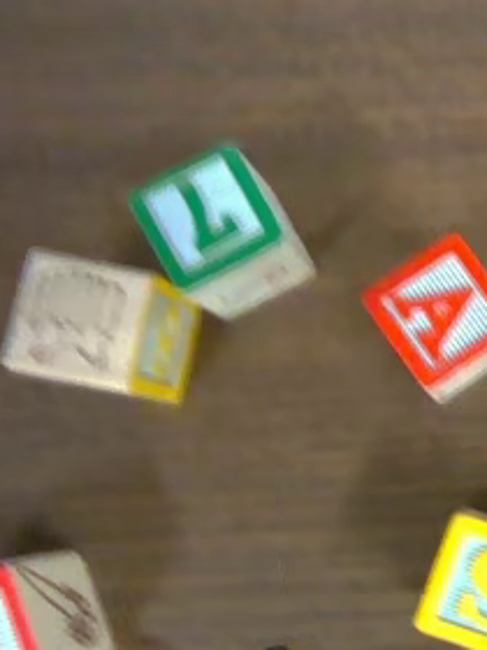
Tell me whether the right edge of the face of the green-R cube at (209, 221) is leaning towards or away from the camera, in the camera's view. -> towards the camera
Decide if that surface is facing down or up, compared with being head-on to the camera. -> up
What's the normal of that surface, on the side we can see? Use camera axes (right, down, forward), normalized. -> (-0.30, -0.23, -0.93)
